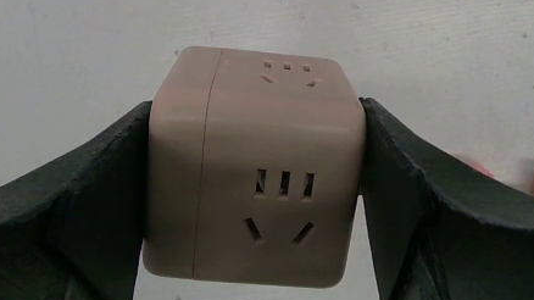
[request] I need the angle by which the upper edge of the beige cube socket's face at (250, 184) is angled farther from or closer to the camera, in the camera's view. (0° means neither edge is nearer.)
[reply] 29° closer to the camera
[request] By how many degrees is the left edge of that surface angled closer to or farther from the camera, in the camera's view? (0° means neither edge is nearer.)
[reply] 3° farther from the camera
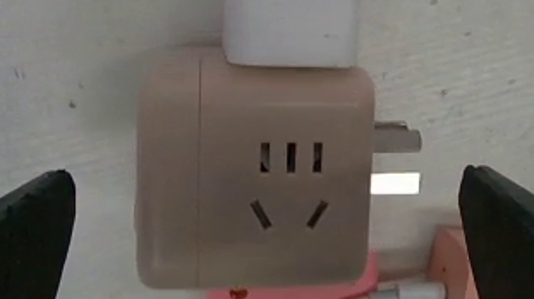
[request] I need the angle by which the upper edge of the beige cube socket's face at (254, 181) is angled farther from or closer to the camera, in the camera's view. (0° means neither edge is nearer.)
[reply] 18° closer to the camera
